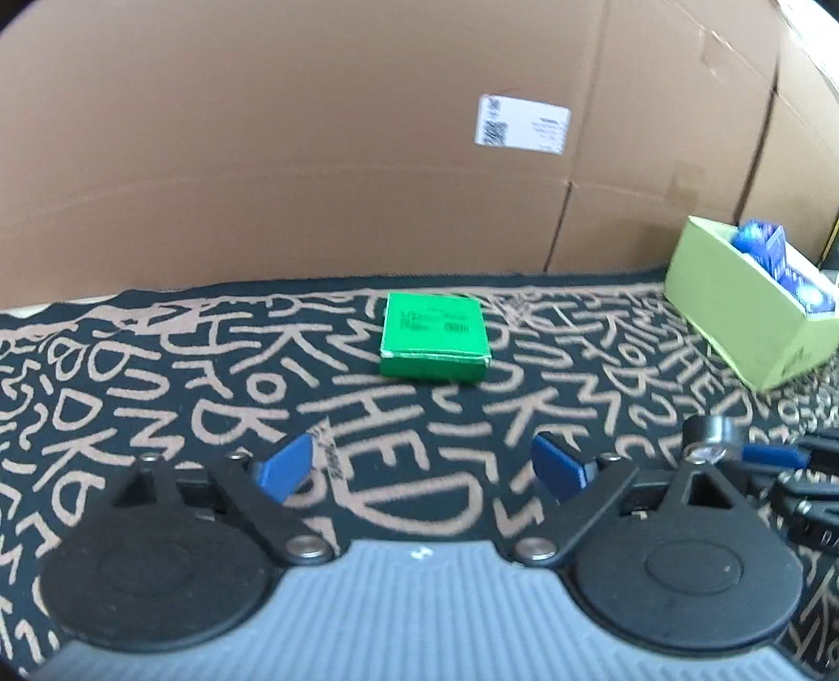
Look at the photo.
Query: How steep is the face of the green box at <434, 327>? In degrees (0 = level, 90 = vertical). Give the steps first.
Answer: Normal (right, down, forward): (0.05, -0.76, -0.65)
Up: (0.12, -0.78, -0.62)
Result: 4 deg
